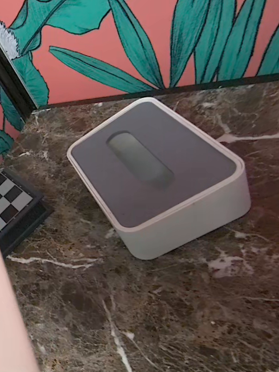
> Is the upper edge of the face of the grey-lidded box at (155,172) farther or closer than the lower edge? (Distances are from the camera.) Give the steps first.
Normal (right, down, forward): x=-0.27, y=-0.61, z=-0.74
Result: Farther
